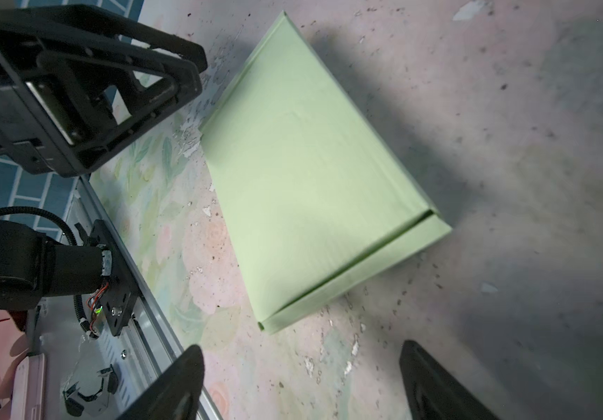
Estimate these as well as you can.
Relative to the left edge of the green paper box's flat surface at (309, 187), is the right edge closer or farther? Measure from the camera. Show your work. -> Normal (right, down, forward): [-0.56, -0.18, -0.81]
Result: Closer
